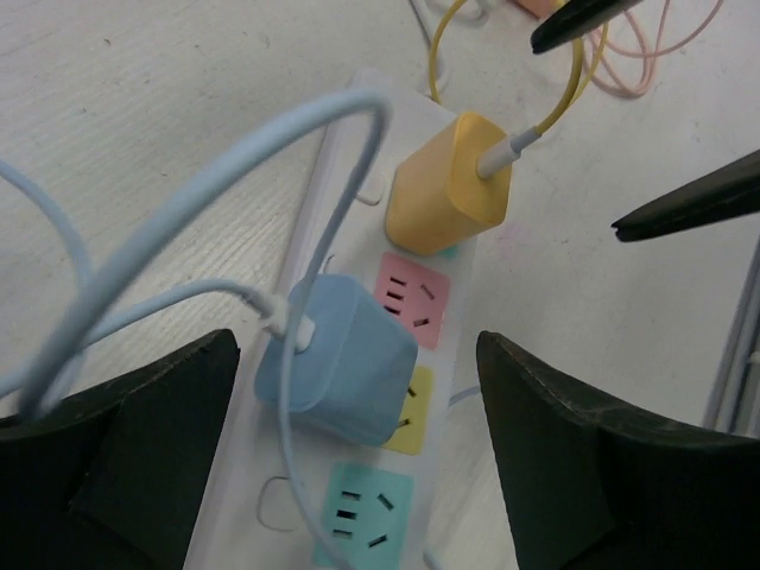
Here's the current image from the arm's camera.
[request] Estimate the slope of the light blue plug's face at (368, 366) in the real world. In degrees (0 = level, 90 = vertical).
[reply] 20°
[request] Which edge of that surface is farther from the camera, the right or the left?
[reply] right
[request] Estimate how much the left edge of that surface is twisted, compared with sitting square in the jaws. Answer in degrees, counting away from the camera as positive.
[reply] -43
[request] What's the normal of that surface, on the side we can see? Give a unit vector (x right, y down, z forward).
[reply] x=0.69, y=-0.03, z=-0.72
